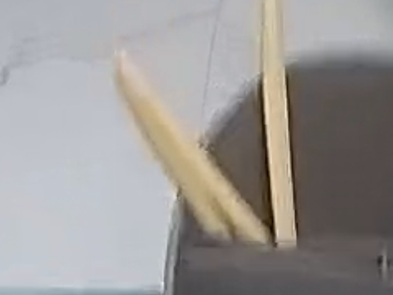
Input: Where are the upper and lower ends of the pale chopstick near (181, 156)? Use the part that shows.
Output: (111, 59) and (255, 252)
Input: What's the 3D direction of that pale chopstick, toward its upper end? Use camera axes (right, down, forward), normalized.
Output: (-0.45, -0.60, -0.66)
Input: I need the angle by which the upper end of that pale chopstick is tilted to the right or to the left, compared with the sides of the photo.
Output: 37 degrees to the left
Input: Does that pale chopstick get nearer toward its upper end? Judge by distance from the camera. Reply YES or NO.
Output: YES
